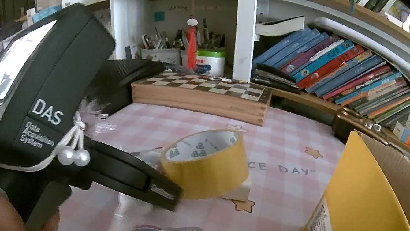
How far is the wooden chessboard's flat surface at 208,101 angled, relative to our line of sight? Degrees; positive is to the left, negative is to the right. 18
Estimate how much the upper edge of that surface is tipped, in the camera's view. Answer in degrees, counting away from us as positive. -10
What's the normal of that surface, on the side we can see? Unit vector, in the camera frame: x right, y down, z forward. x=-0.32, y=0.22, z=-0.92
